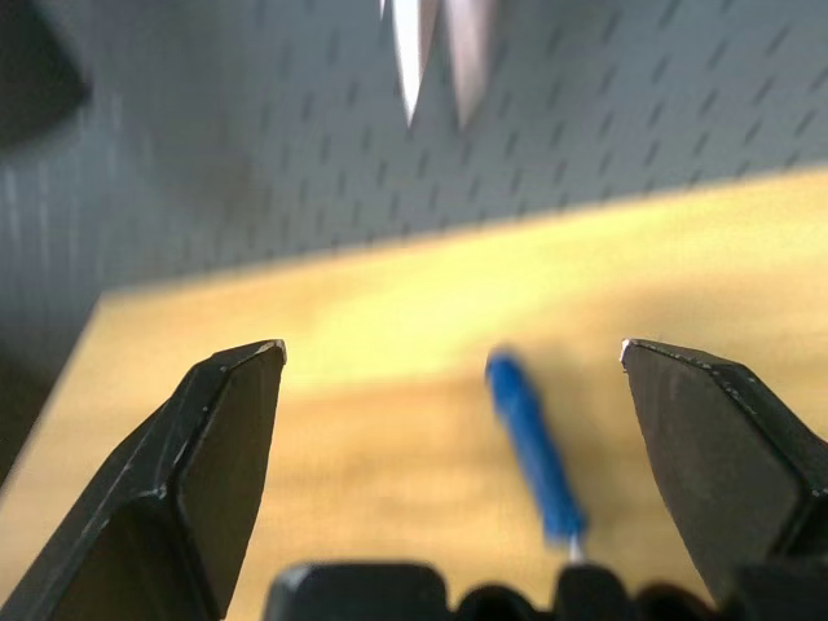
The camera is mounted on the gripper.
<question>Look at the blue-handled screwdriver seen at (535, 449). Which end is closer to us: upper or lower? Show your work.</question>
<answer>Ends: lower (578, 561); upper (496, 350)
Axis, upper to lower (right, down, forward): x=0.24, y=0.80, z=-0.55
Result: The lower end</answer>
